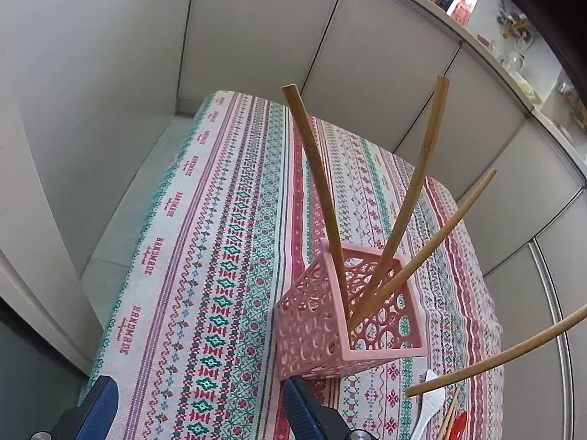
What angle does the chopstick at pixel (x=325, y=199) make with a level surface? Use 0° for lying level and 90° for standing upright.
48 degrees

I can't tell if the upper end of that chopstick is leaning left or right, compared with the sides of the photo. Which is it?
left

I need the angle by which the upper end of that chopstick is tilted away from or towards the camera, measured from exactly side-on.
29 degrees towards the camera

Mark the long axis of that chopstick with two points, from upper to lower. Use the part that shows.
(x=287, y=85) and (x=346, y=318)

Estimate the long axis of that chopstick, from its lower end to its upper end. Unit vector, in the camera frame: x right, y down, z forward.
(-0.25, -0.86, -0.45)

